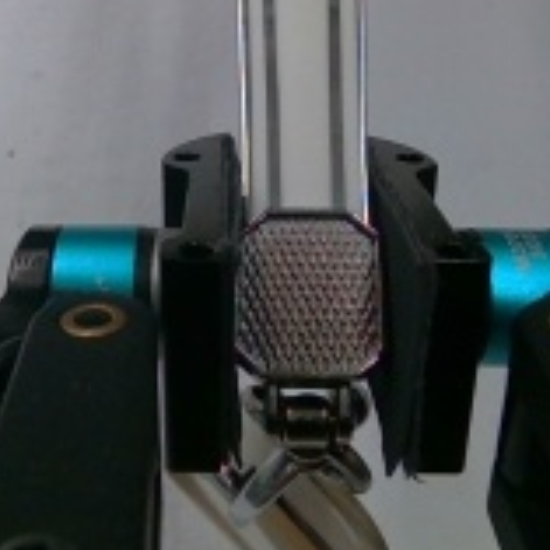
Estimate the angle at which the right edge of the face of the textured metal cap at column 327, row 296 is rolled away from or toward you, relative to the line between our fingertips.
Toward by 6°

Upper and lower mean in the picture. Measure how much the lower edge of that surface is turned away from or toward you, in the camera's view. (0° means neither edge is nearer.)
Away by 3°

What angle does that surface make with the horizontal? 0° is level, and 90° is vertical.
21°

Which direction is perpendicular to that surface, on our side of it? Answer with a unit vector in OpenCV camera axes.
(-0.02, 0.03, -1.00)

